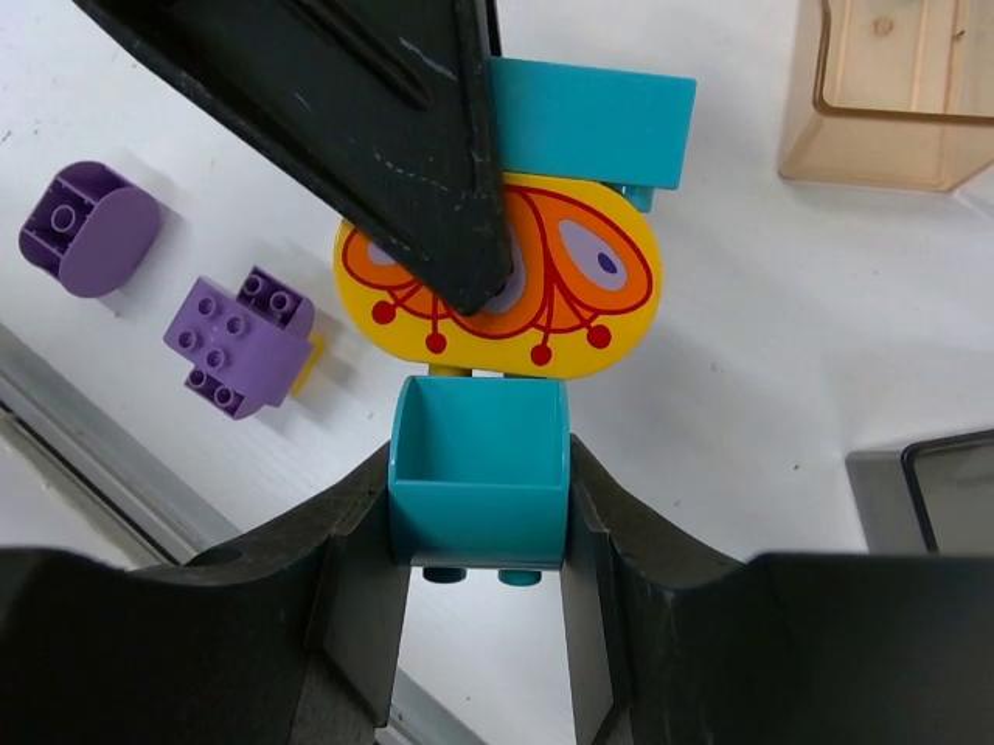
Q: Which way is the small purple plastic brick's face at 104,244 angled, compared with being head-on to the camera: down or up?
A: Down.
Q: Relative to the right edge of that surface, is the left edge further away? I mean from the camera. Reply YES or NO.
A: NO
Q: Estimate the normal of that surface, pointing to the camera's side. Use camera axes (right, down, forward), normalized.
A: x=0.82, y=0.54, z=-0.21
